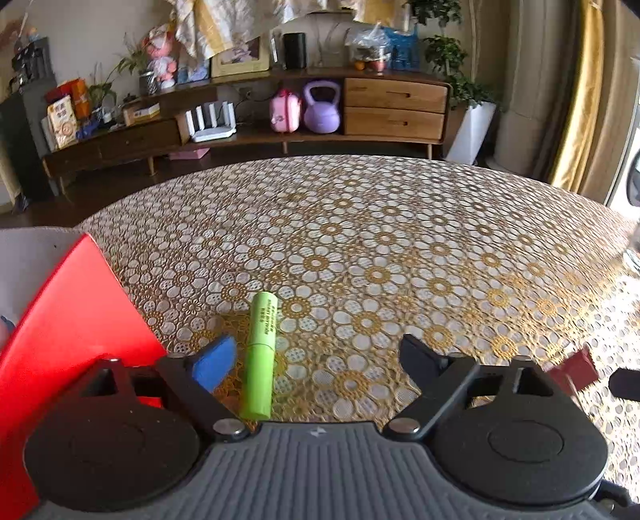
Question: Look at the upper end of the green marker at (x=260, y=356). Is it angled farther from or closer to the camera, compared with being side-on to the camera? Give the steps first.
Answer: Ends: upper (x=265, y=291); lower (x=257, y=421)
Axis, lower to upper (right, down, forward): [-0.05, -0.70, 0.71]
Result: farther from the camera

